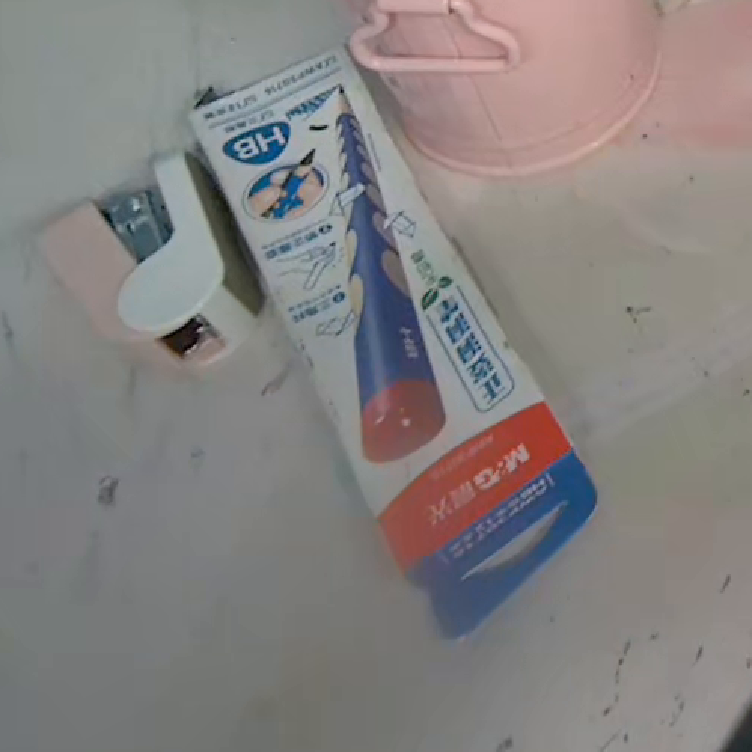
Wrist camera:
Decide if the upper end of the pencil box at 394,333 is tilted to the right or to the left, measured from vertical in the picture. To the left
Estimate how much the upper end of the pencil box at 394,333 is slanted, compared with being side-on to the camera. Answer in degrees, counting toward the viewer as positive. -35
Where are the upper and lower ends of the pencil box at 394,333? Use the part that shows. 260,77 and 528,585
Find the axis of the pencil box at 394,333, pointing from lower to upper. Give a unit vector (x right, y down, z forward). [-0.40, -0.74, 0.53]
